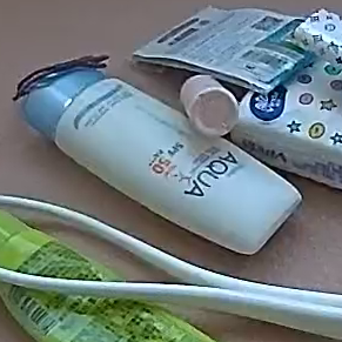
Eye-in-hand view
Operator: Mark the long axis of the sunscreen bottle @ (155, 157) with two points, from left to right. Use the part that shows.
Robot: (32, 78) and (281, 234)
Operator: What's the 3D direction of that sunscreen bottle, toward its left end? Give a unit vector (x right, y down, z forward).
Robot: x=-0.73, y=-0.45, z=0.52
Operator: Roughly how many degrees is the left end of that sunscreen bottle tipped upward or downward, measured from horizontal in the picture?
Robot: 32 deg upward.
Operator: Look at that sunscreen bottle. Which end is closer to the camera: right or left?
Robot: The right end.
